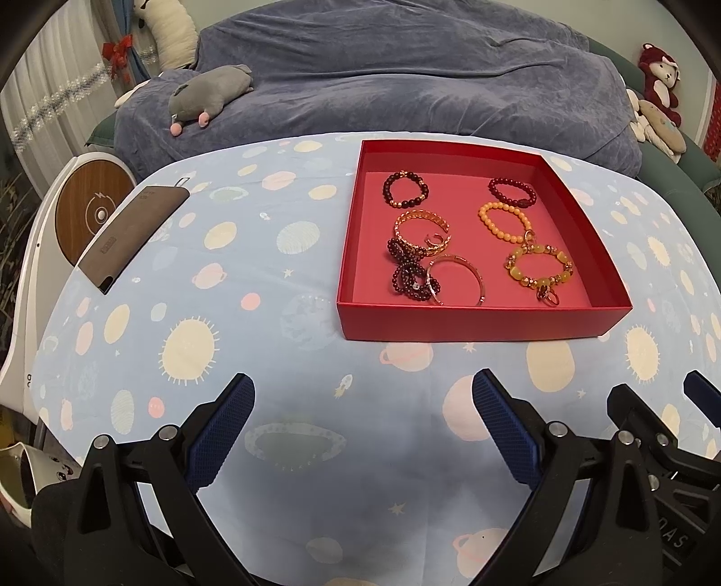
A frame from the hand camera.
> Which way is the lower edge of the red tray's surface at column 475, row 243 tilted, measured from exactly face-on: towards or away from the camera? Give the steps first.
Normal (right, down, forward): (-0.07, -0.56, -0.82)
Result: towards
